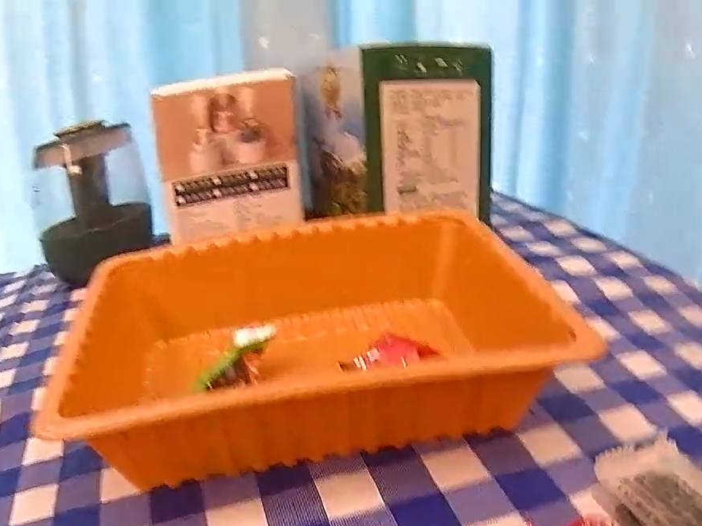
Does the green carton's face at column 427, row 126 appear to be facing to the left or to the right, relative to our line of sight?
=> to the right
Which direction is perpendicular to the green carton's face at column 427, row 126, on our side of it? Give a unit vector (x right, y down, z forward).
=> (0.33, 0.29, -0.90)
